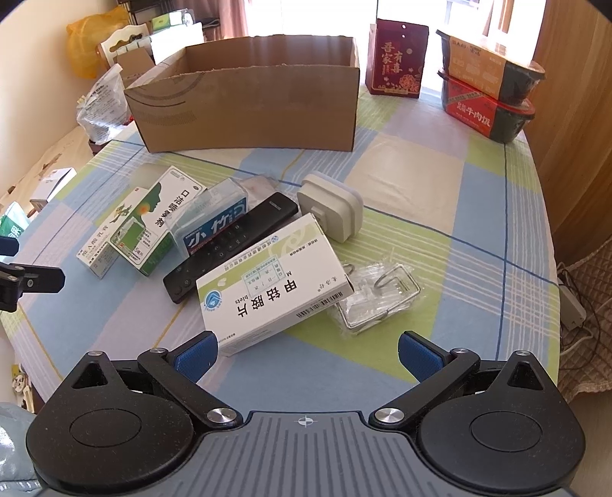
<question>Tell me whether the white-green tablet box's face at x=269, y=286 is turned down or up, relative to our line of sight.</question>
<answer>Up</answer>
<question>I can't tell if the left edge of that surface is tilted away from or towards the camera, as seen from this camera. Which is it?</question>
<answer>Away</answer>
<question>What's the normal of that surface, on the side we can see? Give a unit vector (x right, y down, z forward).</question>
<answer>(-0.33, -0.46, -0.82)</answer>
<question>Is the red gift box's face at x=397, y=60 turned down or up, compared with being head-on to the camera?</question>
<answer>Down</answer>
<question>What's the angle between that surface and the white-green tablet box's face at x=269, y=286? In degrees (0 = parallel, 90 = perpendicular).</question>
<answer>84 degrees</answer>
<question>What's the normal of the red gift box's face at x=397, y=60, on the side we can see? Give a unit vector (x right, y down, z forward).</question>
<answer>(0.00, 0.81, -0.59)</answer>
